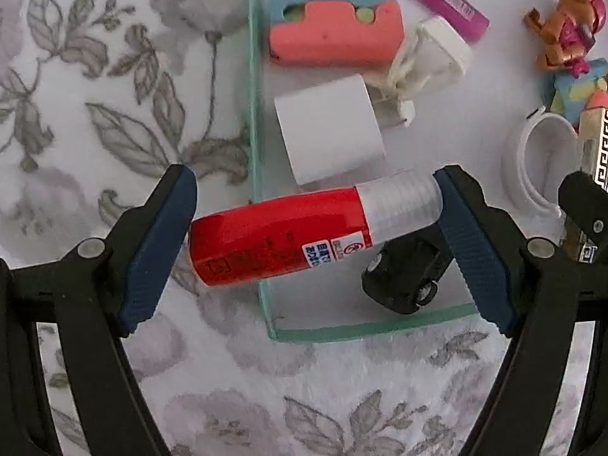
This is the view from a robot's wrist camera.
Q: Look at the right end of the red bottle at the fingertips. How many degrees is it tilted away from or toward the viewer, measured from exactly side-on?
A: 3 degrees away from the viewer
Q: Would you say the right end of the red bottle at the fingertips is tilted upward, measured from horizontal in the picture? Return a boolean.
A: true
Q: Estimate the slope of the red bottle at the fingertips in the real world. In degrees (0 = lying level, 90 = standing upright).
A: 2 degrees
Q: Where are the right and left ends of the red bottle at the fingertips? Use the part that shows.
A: [440, 192] and [189, 254]
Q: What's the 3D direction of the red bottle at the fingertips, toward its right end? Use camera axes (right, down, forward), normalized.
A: x=0.97, y=-0.24, z=0.03
